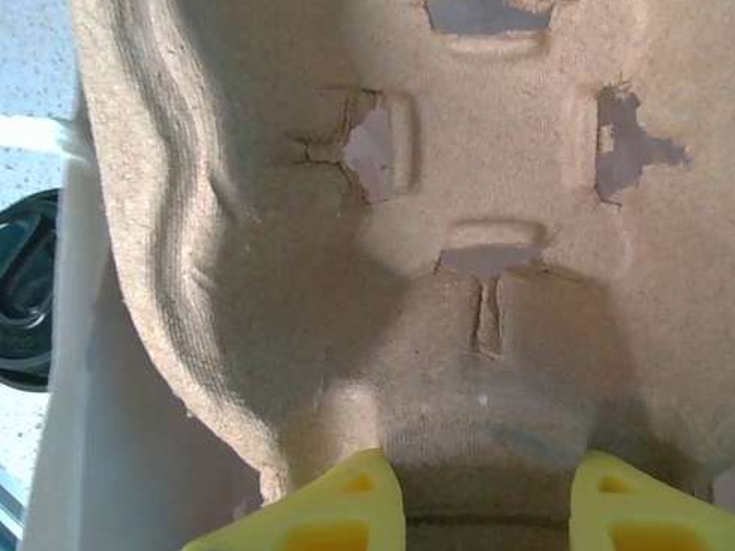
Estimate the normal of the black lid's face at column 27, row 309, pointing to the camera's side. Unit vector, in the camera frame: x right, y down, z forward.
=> (-0.29, -0.16, -0.95)
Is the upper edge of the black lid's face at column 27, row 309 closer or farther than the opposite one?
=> farther
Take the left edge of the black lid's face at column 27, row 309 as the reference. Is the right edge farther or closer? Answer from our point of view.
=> closer
